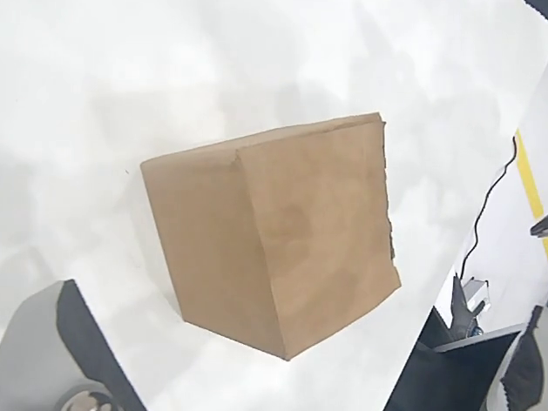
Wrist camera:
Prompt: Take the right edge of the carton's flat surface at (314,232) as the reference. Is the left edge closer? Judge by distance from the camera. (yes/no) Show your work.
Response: Normal (right, down, forward): x=0.61, y=0.01, z=-0.79
Result: yes

